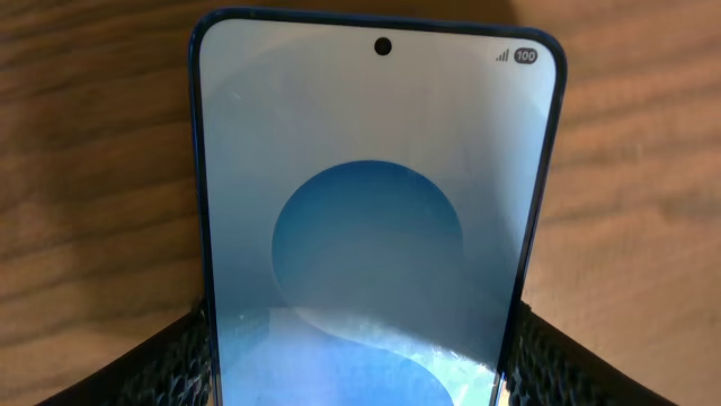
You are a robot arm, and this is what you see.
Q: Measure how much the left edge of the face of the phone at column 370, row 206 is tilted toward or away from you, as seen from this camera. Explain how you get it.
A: Normal (right, down, forward): x=0.03, y=0.28, z=-0.96
Result: 3° toward.
